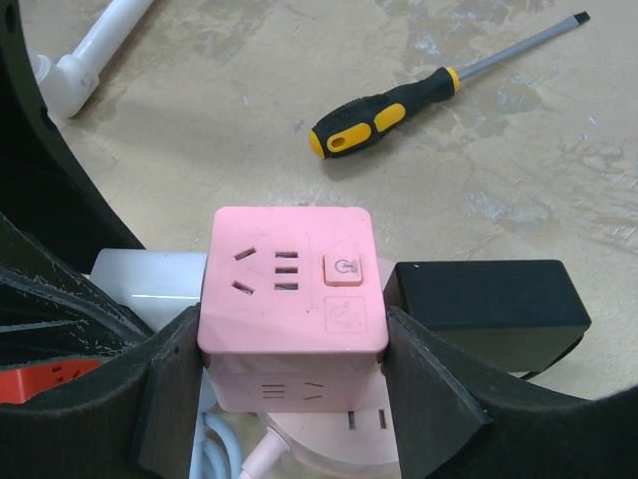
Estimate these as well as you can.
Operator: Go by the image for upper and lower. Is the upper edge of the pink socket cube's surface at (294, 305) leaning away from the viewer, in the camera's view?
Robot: yes
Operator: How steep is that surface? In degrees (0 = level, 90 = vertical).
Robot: 20°
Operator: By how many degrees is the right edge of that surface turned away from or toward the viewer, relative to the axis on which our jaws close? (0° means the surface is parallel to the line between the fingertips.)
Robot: 0°
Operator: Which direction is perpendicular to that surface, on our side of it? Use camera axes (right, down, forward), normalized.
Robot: x=0.04, y=-0.56, z=-0.83
